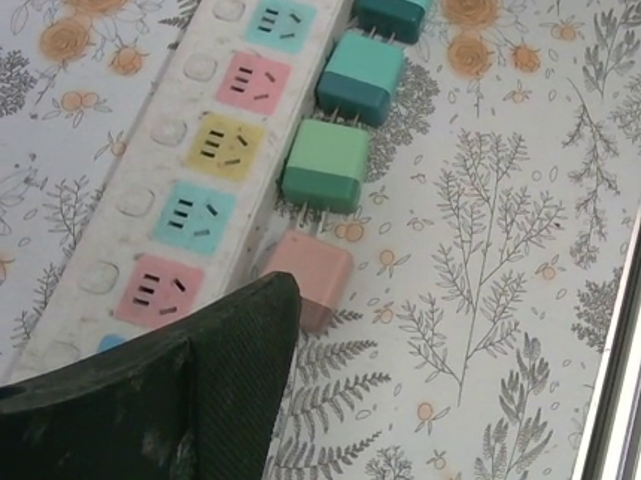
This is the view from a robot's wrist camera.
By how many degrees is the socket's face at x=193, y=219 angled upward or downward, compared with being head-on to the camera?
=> 17° upward
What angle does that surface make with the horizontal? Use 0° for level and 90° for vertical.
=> 0°
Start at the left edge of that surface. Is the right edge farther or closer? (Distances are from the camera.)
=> closer
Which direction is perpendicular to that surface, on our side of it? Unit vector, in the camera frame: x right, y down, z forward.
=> (-0.11, -0.25, -0.96)
